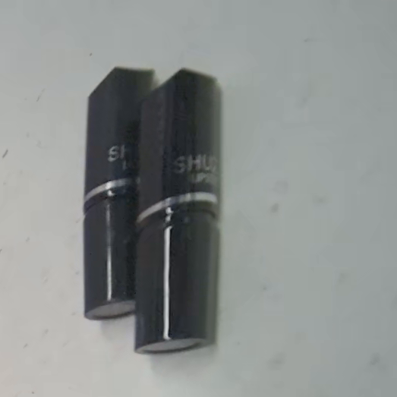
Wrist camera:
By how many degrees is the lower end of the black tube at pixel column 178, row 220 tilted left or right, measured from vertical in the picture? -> 0 degrees.
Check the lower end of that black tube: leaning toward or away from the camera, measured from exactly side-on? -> Toward the camera.
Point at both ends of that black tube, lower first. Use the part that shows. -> column 178, row 350 and column 178, row 71
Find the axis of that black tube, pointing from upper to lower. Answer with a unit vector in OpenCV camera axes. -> x=0.14, y=0.96, z=-0.26
